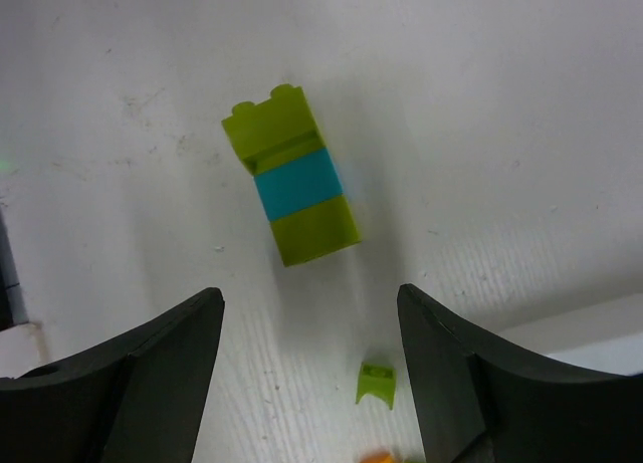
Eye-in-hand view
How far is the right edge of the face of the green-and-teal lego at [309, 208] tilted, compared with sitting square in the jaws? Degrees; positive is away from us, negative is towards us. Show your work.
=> Normal (right, down, forward): [-0.16, 0.01, -0.99]
Line between the fingertips: [1.00, -0.01, -0.01]
Result: -8
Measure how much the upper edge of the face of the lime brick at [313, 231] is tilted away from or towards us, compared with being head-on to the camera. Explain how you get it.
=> Normal (right, down, forward): [-0.16, -0.01, -0.99]
Result: 1 degree away from us
